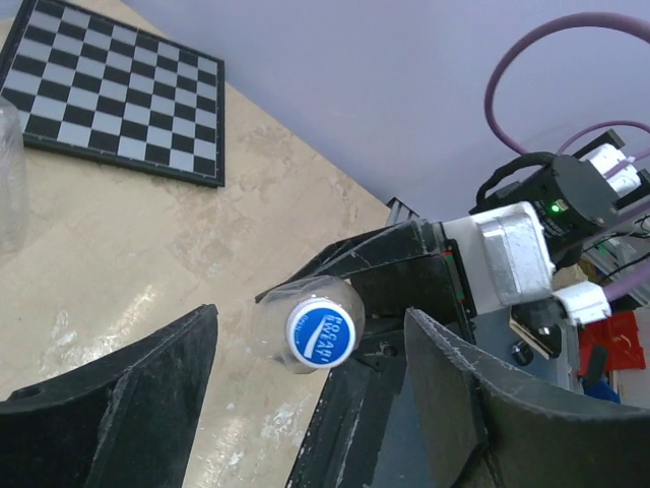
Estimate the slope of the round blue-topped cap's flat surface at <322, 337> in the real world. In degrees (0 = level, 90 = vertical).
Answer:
32°
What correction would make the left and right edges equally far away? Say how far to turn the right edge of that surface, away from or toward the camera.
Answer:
turn it toward the camera by 8°
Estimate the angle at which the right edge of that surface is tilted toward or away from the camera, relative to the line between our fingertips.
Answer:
away from the camera by 8°
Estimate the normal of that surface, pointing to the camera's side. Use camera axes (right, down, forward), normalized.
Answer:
(0.15, -0.13, -0.98)
